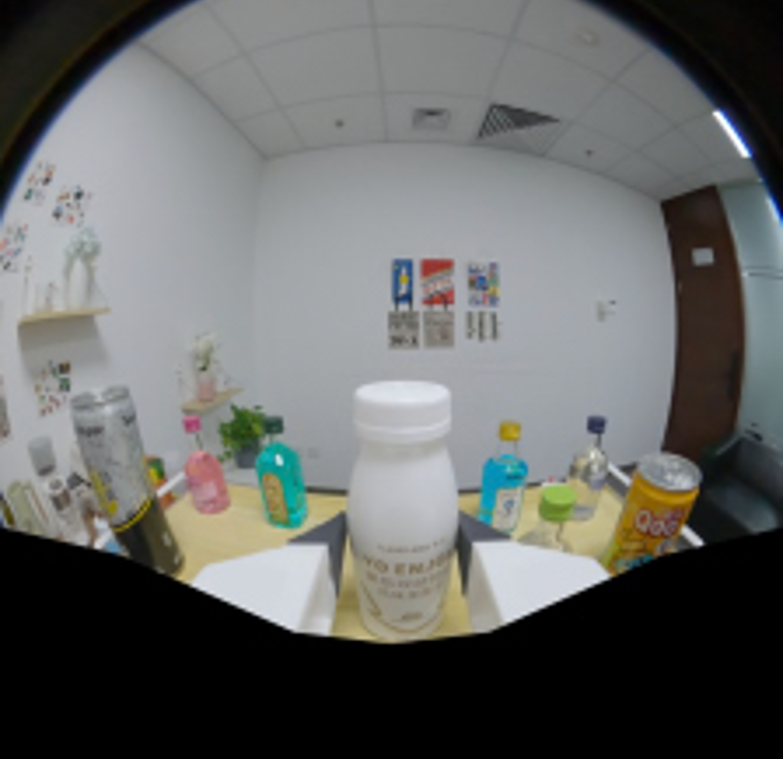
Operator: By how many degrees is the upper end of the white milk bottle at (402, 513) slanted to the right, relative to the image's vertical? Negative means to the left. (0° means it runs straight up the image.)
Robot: 1
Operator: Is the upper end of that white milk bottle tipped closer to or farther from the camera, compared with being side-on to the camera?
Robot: Closer.
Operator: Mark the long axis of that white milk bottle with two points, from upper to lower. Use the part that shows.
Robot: (403, 382) and (399, 638)
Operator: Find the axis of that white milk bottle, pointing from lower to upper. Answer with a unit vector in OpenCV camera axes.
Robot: (0.00, -1.00, -0.08)
